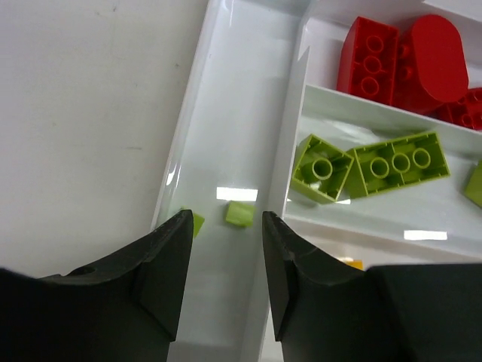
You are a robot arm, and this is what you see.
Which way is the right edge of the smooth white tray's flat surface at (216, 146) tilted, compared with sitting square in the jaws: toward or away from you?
Away.
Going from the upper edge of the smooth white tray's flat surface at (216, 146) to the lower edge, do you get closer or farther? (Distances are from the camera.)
Closer.
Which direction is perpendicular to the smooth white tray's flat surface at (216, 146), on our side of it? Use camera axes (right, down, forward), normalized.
x=0.13, y=-0.17, z=-0.98
